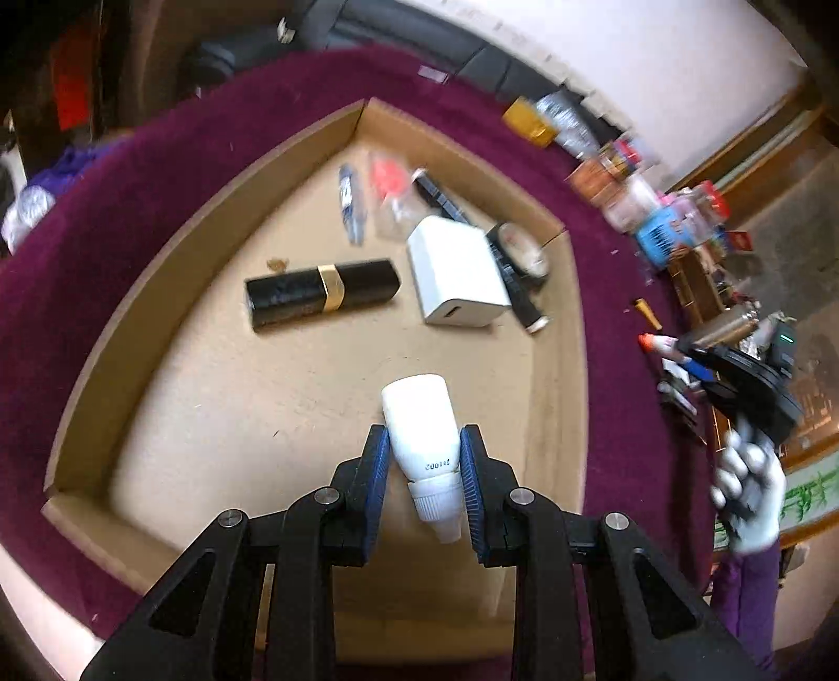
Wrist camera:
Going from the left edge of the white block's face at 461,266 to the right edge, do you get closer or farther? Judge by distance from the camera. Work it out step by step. Normal (right, down, forward): (0.44, -0.38, -0.82)
Result: Farther.
